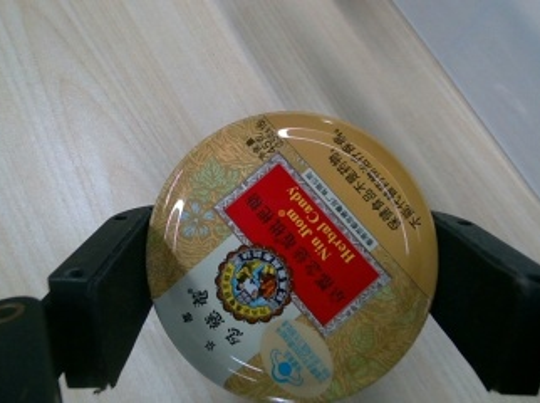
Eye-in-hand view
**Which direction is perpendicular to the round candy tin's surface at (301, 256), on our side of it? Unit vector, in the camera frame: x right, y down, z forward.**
[0.01, -0.02, -1.00]

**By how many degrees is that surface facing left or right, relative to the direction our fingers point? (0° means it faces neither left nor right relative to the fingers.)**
3 degrees left

